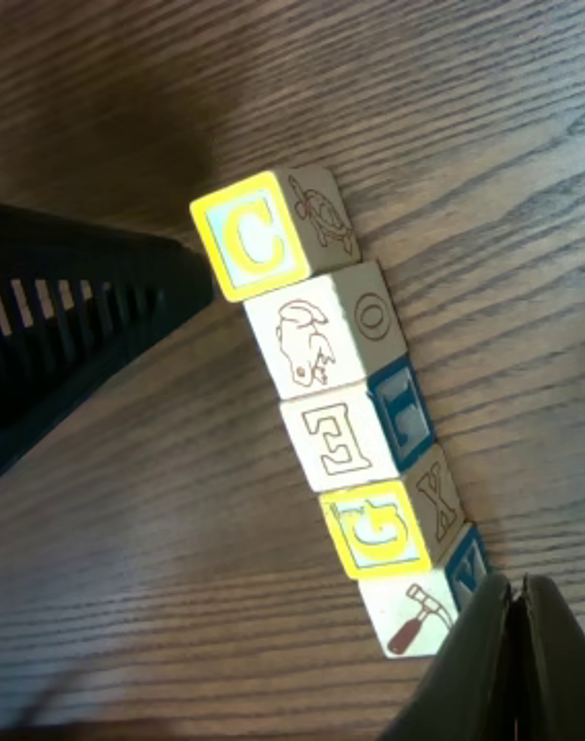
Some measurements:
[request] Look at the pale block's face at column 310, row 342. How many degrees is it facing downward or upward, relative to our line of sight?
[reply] down by 17°
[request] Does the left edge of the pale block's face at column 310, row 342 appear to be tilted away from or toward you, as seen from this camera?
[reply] away
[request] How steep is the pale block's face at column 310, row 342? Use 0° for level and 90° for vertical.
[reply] 1°
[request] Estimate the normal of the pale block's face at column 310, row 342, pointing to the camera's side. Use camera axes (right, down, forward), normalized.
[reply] x=-0.52, y=0.28, z=-0.80
